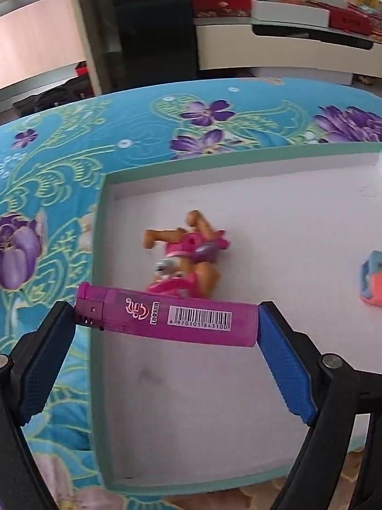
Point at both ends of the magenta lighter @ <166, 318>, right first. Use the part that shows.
<258, 327> and <74, 303>

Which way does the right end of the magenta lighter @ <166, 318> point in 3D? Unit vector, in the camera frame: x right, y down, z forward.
(0.99, 0.11, 0.00)

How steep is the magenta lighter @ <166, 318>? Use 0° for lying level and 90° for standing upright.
6 degrees

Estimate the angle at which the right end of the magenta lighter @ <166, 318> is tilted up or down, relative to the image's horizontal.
8 degrees down

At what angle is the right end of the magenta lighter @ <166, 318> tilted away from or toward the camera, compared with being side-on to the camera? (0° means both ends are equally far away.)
4 degrees toward the camera

